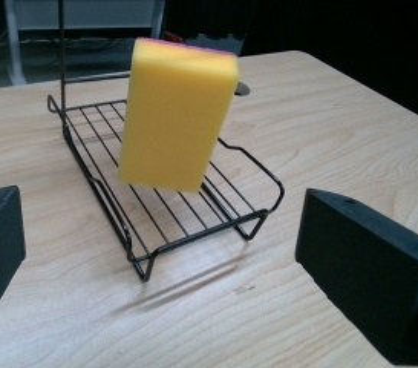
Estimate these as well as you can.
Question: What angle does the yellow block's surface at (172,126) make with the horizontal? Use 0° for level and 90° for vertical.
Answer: 88°

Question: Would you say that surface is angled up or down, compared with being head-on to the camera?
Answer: Down

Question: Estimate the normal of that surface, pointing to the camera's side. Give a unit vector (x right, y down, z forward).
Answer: (0.11, 0.68, -0.73)

